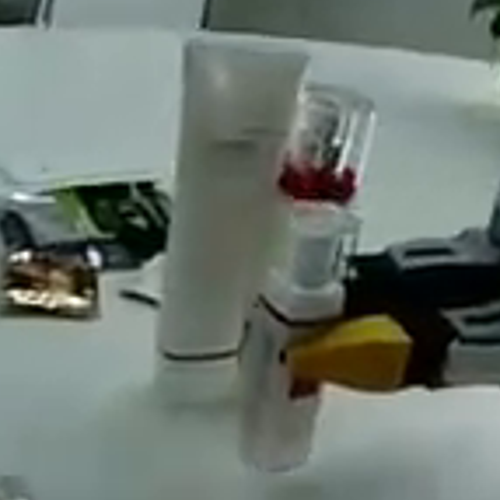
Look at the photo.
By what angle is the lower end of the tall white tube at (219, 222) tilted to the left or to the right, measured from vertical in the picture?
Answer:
9° to the left
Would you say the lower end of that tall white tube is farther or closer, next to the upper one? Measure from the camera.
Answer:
farther
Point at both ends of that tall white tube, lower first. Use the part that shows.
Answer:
(193, 402) and (249, 42)
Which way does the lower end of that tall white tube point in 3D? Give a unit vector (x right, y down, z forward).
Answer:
[-0.16, 0.90, 0.41]
